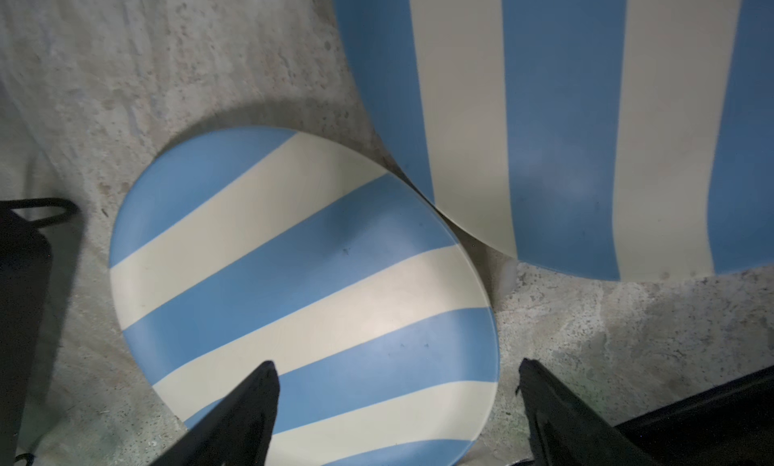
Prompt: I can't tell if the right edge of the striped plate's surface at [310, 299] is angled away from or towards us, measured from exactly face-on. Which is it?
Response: Towards us

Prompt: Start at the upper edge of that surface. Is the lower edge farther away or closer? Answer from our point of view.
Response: Farther away

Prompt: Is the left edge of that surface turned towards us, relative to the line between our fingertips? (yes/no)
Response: No

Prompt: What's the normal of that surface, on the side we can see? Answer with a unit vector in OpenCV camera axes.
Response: (-0.18, 0.32, -0.93)

